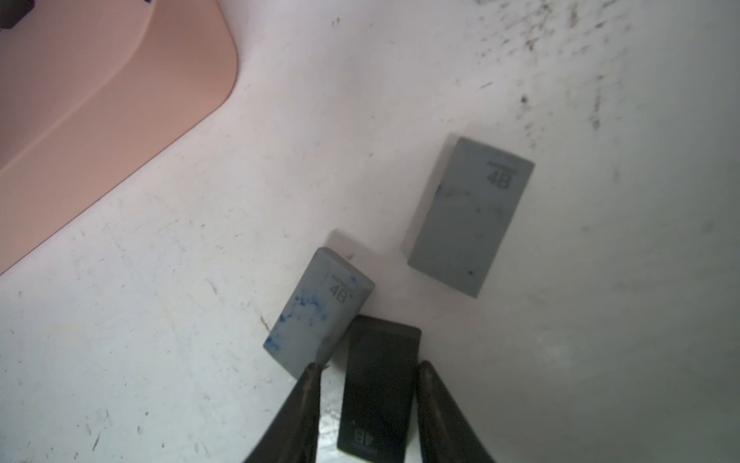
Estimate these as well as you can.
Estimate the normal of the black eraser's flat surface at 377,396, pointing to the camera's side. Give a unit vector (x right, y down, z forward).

(-0.21, -0.01, -0.98)

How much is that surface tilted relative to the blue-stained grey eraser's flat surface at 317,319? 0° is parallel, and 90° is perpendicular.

0°

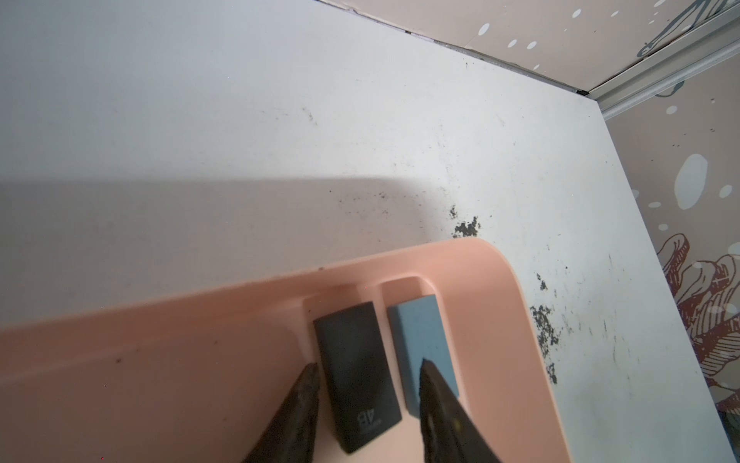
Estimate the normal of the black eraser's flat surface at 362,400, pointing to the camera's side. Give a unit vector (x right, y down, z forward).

(0.45, -0.19, -0.88)

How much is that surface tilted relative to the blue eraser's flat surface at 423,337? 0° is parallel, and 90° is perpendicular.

6°

